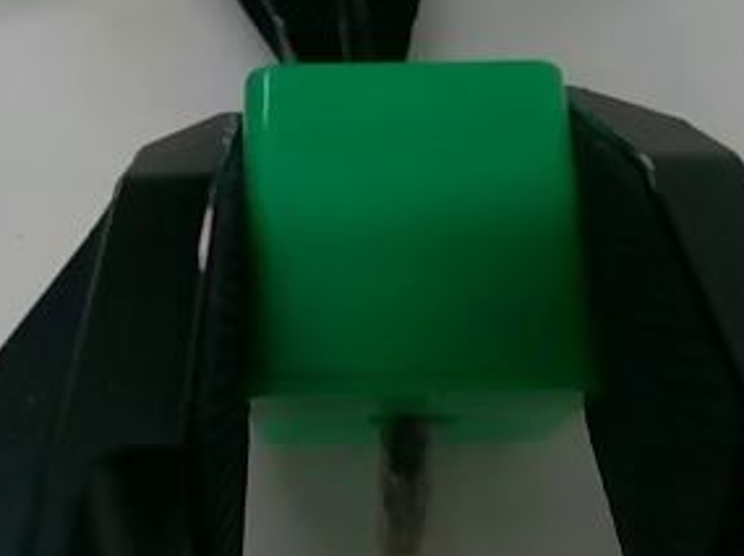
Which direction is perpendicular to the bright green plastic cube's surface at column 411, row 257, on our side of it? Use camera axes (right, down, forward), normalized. x=0.02, y=-0.18, z=-0.98
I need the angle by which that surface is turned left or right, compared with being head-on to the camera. 3° right.
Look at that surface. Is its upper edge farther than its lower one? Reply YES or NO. YES
